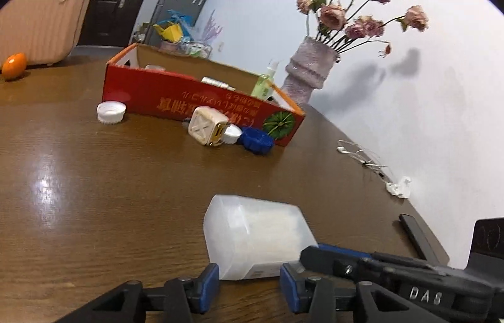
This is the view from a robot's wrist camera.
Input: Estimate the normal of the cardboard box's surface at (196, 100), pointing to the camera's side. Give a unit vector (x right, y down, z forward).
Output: (0.26, 0.61, -0.75)
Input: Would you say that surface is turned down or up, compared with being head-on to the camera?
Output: down
